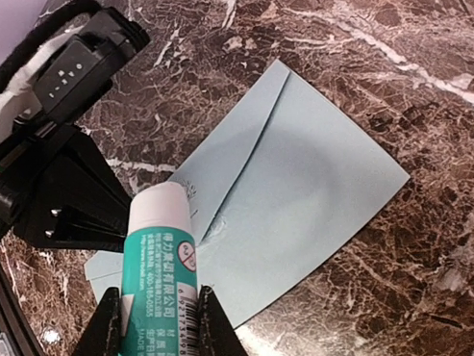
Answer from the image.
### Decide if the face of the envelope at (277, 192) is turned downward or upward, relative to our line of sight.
Upward.

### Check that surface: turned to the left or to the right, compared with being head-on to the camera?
To the left.

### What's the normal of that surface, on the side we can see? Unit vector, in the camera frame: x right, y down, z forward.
[-0.48, -0.21, -0.85]

